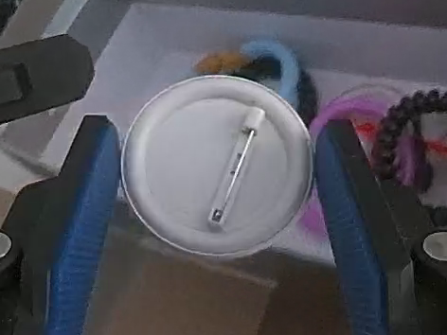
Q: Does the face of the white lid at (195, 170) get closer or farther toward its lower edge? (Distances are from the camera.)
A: Closer
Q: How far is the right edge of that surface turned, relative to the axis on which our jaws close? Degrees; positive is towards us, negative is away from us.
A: 6
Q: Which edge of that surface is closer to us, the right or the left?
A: Right
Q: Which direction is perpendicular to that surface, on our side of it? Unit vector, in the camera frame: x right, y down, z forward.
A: x=-0.10, y=-0.21, z=-0.97
